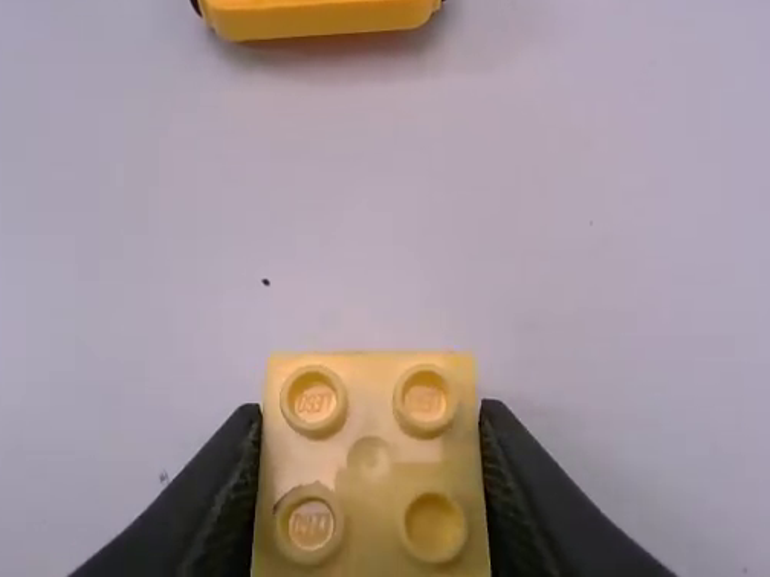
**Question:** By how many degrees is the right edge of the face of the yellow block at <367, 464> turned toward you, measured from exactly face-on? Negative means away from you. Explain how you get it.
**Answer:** Normal (right, down, forward): [0.03, -0.43, -0.90]
Result: 0

